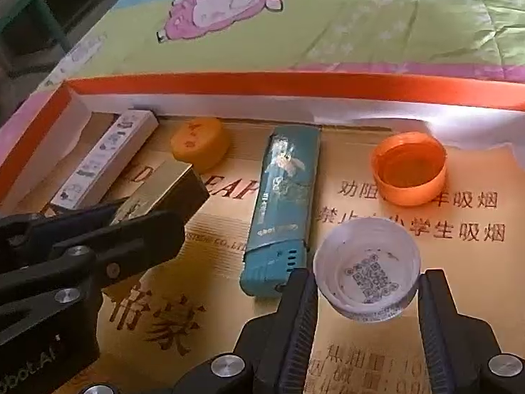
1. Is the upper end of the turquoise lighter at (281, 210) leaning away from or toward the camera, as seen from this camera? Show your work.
Ends: upper (297, 122); lower (266, 299)
Axis, lower to upper (right, down, forward): x=0.17, y=-0.76, z=0.63
Result: Away
